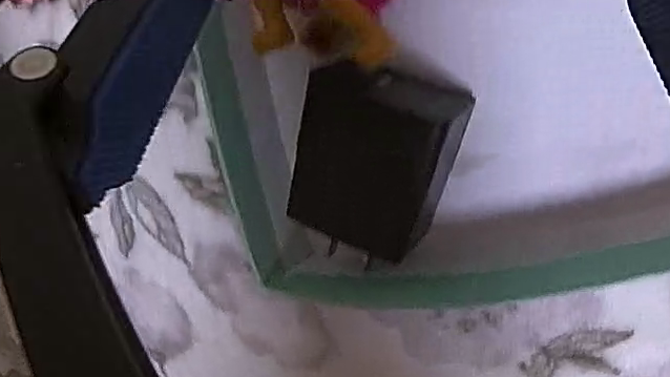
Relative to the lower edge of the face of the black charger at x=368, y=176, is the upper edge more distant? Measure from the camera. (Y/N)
N
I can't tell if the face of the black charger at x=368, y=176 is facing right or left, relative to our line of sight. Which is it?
left
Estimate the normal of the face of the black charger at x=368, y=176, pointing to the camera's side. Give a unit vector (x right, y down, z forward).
x=-0.49, y=0.35, z=-0.80
